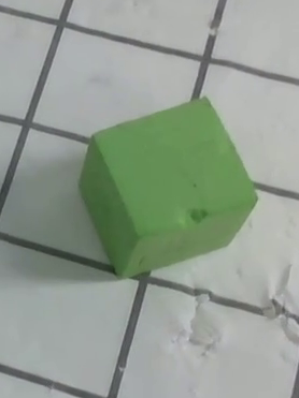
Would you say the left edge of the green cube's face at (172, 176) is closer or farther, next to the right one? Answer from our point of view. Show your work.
Normal (right, down, forward): x=0.17, y=-0.42, z=-0.89
Result: closer
